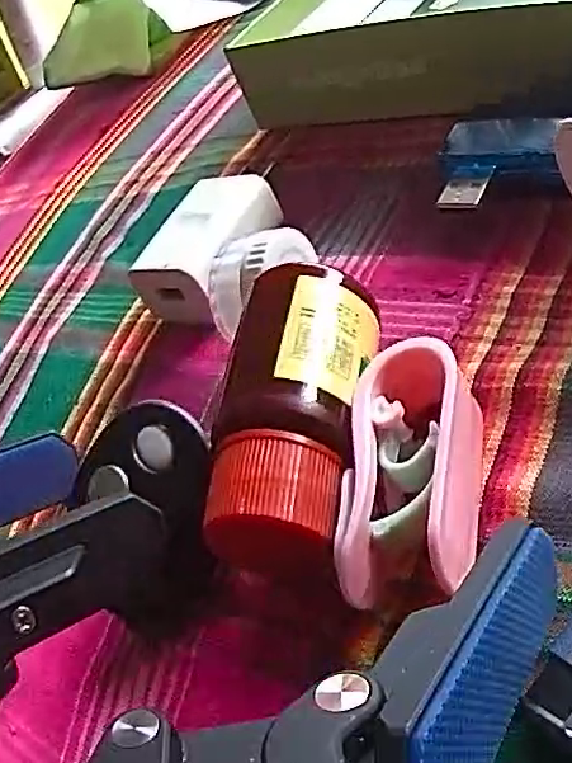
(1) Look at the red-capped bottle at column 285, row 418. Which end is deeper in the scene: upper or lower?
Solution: upper
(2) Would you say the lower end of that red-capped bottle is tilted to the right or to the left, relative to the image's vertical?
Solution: left
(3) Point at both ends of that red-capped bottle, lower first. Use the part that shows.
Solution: column 262, row 575 and column 320, row 263
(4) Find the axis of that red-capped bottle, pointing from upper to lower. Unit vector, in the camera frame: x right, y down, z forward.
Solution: [-0.20, 0.85, -0.49]
